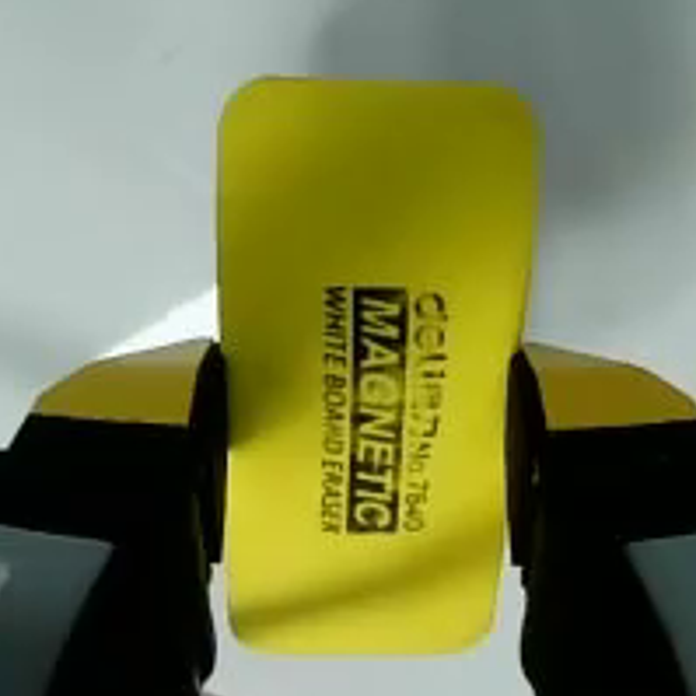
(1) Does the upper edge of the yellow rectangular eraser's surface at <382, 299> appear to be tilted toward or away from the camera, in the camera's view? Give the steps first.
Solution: Normal (right, down, forward): x=-0.02, y=0.26, z=-0.97
Result: Toward
